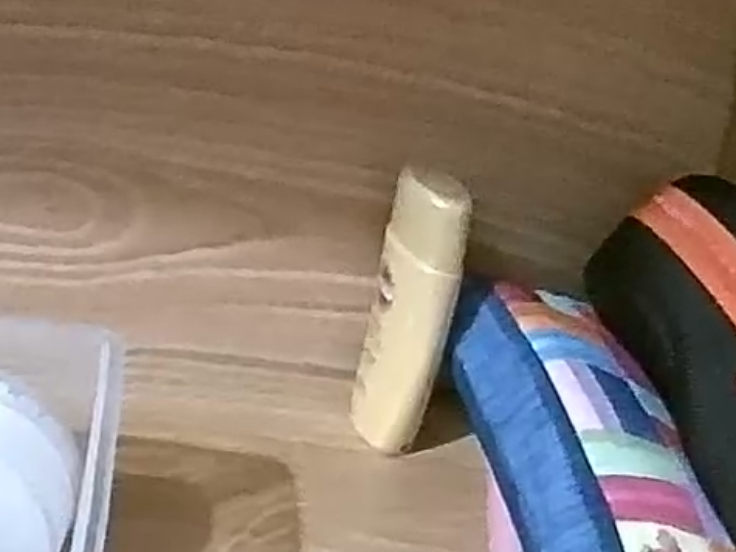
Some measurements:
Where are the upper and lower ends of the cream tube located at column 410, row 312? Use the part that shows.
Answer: column 436, row 172 and column 375, row 450
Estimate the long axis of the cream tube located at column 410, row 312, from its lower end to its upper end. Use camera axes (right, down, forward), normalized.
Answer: (0.21, -0.89, -0.39)
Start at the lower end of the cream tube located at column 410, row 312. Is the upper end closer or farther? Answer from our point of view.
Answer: Closer
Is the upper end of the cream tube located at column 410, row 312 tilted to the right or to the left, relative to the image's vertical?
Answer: To the right
